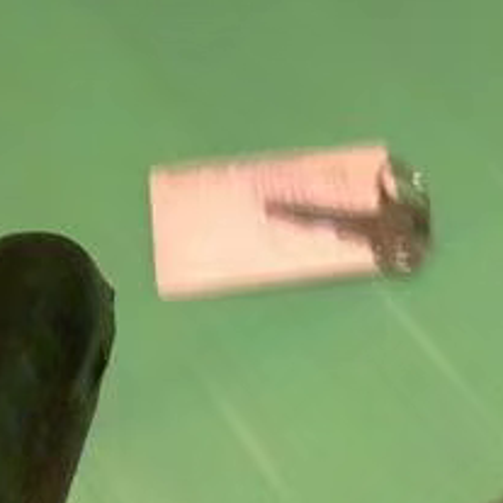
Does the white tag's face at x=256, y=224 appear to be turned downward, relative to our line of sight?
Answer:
nope
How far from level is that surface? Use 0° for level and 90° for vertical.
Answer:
1°
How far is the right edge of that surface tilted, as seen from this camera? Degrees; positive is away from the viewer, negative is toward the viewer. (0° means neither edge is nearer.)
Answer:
-4
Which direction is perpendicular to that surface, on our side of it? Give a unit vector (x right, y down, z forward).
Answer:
(-0.06, -0.65, -0.76)
